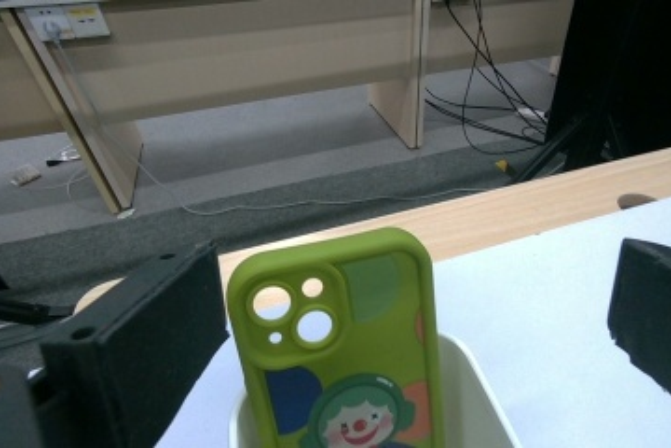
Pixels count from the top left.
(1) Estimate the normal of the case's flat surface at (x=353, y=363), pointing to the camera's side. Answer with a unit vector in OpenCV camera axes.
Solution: x=0.21, y=0.27, z=-0.94
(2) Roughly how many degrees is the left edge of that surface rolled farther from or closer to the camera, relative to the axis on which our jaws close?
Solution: Closer by 18 deg
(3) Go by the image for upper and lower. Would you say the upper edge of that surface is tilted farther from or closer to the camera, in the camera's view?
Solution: Closer
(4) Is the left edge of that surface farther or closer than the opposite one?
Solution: Closer
